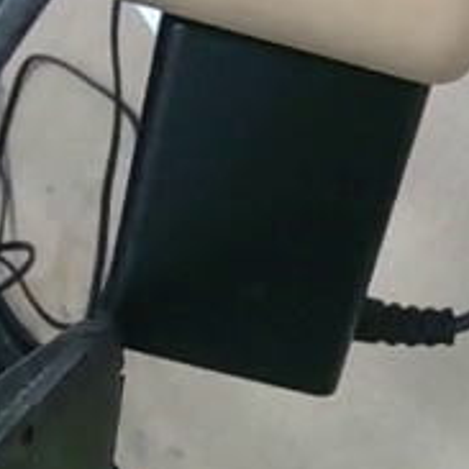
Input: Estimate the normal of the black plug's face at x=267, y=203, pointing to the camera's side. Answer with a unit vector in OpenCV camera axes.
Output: [0.02, 0.38, -0.92]
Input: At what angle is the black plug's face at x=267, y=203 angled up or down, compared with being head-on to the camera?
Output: Down by 21 deg.
